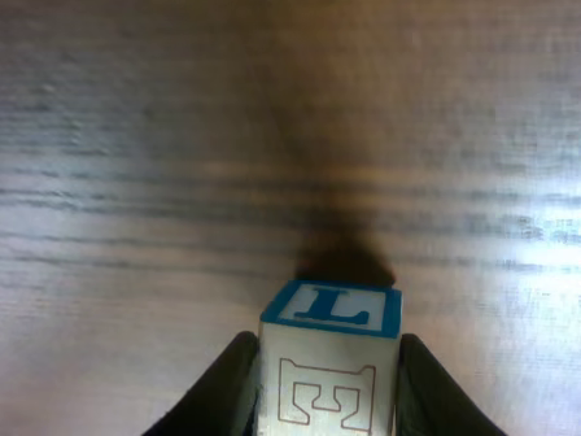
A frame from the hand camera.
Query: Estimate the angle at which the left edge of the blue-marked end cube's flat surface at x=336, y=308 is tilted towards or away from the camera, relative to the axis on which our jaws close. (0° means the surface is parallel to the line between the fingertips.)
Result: towards by 3 degrees
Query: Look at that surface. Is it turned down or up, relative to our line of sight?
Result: up
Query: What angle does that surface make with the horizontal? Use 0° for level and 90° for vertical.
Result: 67 degrees
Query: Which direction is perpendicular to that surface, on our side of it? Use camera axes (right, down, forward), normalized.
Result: (0.04, -0.98, -0.22)
